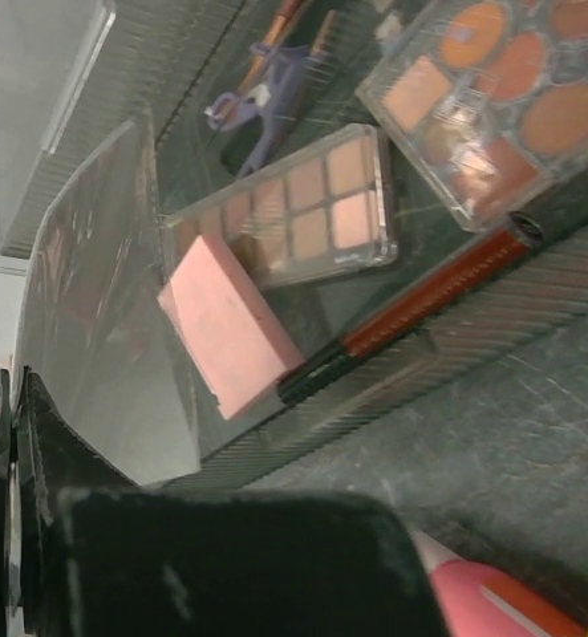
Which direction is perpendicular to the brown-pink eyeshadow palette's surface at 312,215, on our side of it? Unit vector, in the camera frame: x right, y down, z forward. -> x=-0.70, y=-0.03, z=-0.71
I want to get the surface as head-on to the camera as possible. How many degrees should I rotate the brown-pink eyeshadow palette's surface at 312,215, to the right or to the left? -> Turn it 44 degrees to the right
